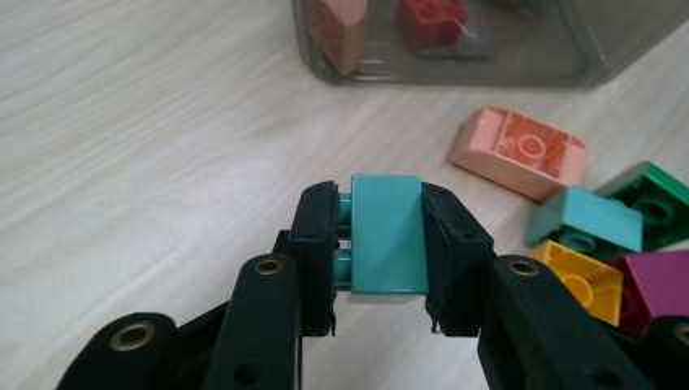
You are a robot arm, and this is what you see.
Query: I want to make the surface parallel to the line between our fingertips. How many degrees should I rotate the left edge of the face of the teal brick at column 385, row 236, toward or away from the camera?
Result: 0 deg
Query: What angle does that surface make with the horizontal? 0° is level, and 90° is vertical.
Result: 6 deg
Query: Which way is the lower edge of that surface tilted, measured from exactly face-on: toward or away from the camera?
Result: Toward the camera
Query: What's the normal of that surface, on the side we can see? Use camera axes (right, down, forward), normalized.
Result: (0.00, -0.51, -0.86)
